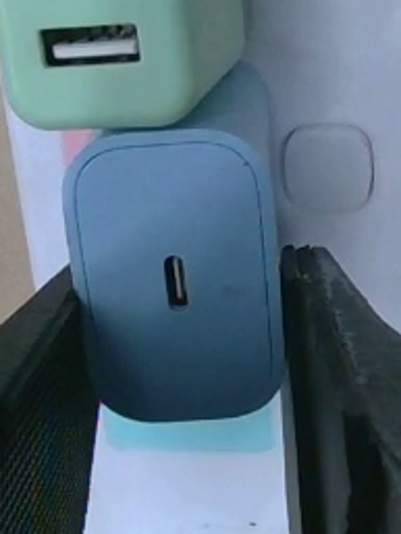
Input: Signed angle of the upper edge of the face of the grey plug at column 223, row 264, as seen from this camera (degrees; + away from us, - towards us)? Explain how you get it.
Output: Normal (right, down, forward): [-0.08, 0.39, -0.92]
Result: -23
